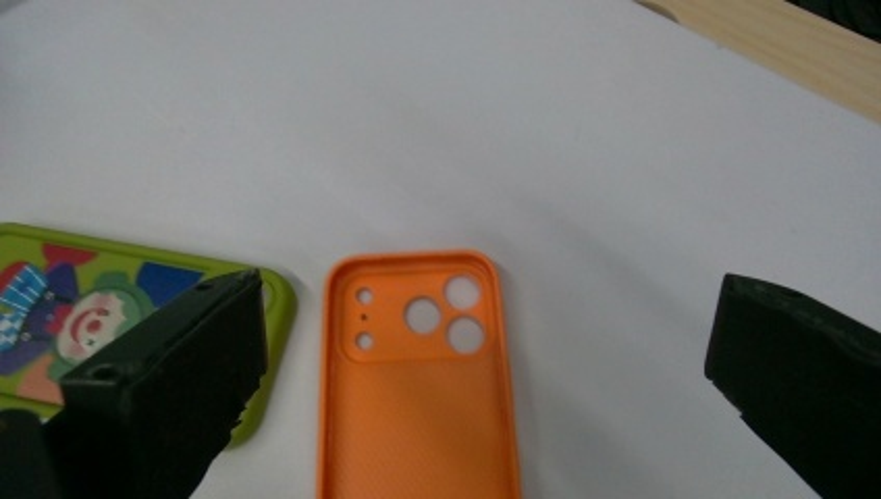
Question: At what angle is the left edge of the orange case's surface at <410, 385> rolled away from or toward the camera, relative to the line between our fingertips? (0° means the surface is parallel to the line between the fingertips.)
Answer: 3° away from the camera

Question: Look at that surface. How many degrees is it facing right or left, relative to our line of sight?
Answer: 6° left

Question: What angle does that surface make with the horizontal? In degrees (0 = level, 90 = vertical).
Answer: 1°

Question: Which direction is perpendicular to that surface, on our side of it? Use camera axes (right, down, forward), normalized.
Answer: x=-0.04, y=-0.41, z=-0.91

